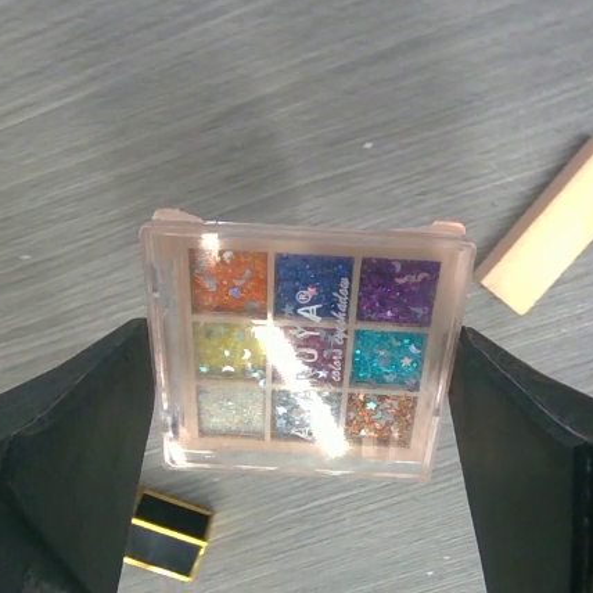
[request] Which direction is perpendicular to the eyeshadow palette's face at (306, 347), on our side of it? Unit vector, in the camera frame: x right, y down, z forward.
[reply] (-0.04, 0.49, -0.87)
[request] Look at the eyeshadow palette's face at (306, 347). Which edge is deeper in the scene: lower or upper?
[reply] the lower edge
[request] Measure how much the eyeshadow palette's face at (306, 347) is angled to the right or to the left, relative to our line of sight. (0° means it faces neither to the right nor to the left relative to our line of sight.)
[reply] 2° to the left
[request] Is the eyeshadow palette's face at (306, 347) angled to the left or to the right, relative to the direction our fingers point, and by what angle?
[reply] 1° to the left
